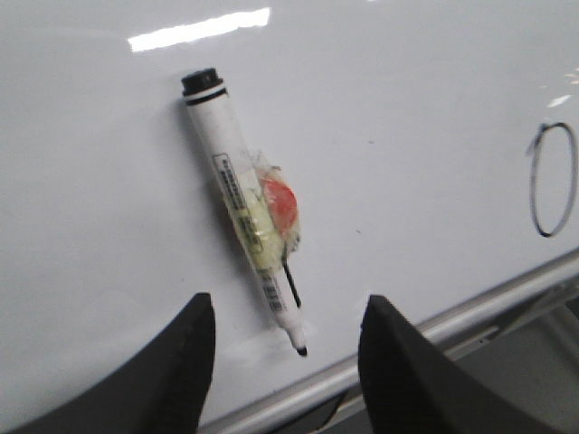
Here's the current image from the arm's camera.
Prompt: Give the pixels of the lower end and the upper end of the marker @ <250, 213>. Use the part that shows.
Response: <302, 356> and <198, 71>

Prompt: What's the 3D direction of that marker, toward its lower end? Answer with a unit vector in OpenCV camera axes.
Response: (0.29, 0.87, 0.40)

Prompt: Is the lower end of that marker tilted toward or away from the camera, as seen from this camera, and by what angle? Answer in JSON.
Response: {"direction": "away", "degrees": 24}

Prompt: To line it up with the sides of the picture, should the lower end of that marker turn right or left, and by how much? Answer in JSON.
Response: {"turn": "left", "degrees": 20}

